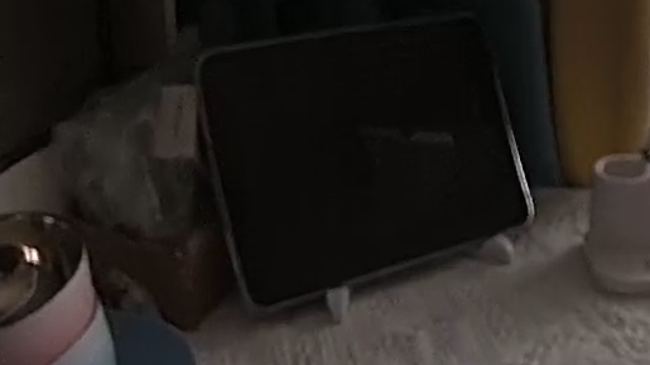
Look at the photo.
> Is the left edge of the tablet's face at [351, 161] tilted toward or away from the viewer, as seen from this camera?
toward
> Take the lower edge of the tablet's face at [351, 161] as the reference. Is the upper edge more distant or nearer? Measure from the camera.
more distant
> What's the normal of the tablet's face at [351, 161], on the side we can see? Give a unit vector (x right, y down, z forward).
(0.28, -0.14, -0.95)
